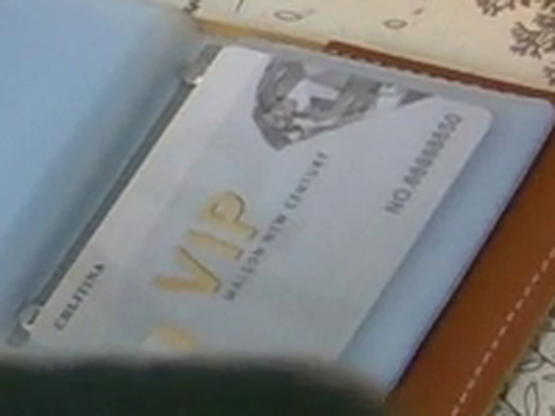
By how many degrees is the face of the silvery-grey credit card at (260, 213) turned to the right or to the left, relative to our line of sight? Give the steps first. Normal (right, down, forward): [-0.23, -0.48, -0.84]
Result: Left by 16 deg.
